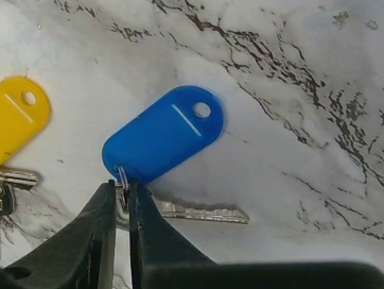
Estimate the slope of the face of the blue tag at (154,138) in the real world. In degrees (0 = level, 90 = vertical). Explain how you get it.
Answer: Normal (right, down, forward): x=-0.21, y=0.43, z=-0.88
Up: x=-0.18, y=0.48, z=-0.86
Result: 3°
